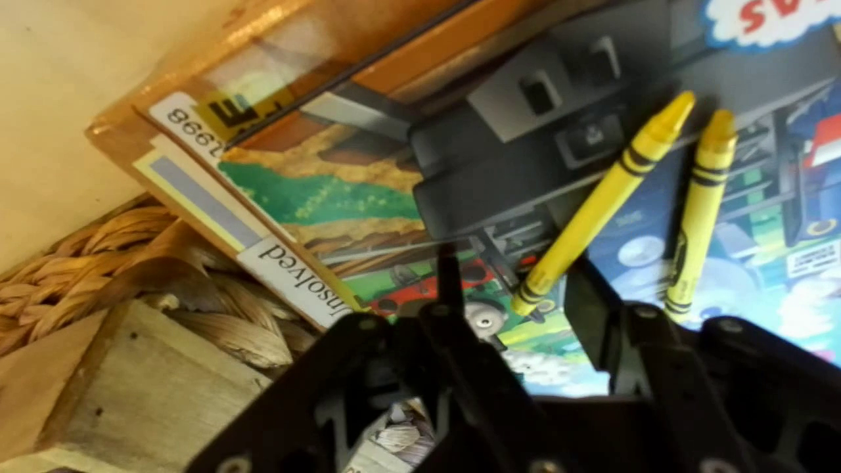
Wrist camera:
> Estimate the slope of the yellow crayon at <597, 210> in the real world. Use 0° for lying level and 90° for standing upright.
1 degree
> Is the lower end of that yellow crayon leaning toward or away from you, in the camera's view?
away
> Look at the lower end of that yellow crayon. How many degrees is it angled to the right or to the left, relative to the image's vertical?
left by 38 degrees
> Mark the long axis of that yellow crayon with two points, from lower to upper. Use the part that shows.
<516, 313> and <690, 92>
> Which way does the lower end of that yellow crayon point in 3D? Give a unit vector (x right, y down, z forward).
[-0.31, 0.67, 0.67]
